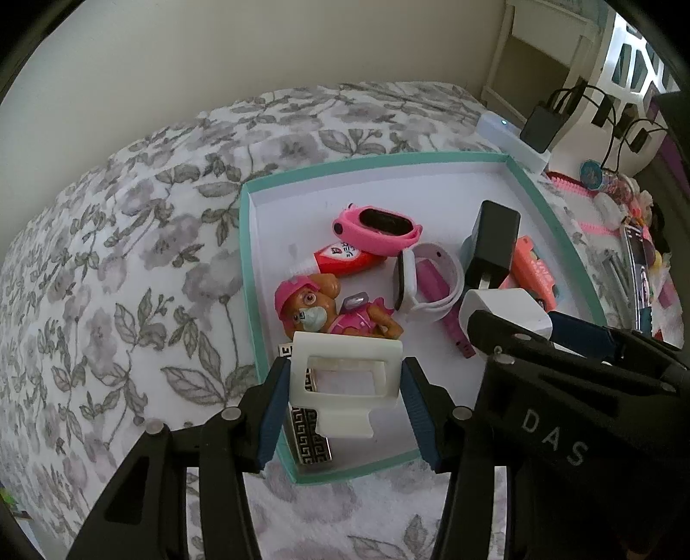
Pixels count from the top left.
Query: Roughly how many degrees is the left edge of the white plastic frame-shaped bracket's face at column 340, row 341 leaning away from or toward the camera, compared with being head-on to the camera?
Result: 6° toward
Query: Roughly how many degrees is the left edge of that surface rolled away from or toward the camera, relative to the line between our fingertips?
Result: 6° toward
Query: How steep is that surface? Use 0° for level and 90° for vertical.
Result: 17°
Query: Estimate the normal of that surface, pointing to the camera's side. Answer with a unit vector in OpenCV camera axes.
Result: [0.12, -0.17, -0.98]
